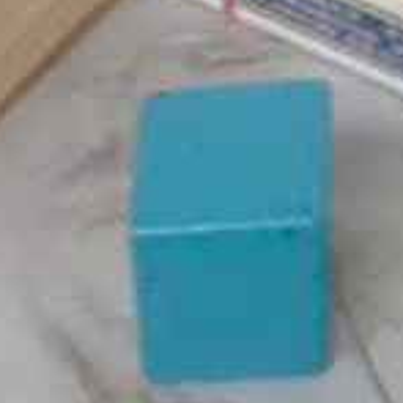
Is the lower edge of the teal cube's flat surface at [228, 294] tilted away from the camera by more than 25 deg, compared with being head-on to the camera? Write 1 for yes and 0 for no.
1
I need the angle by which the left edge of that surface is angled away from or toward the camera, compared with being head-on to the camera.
5 deg away.
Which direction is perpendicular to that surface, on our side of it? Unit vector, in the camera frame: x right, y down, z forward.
[-0.07, 0.62, -0.78]
